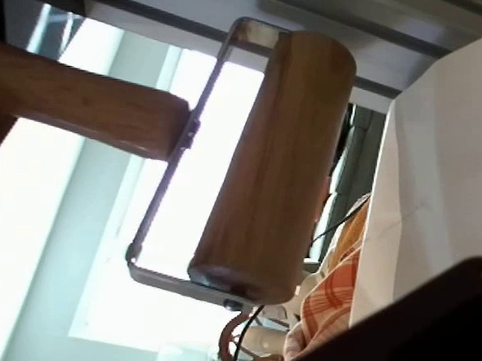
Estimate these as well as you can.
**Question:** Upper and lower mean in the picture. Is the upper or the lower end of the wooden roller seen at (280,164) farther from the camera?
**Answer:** upper

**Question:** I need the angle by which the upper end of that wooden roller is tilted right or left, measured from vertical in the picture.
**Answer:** 18 deg right

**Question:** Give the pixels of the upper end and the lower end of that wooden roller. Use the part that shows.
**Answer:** (322,35) and (237,297)

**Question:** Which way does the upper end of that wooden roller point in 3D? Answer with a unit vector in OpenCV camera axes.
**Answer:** [0.29, -0.87, 0.41]

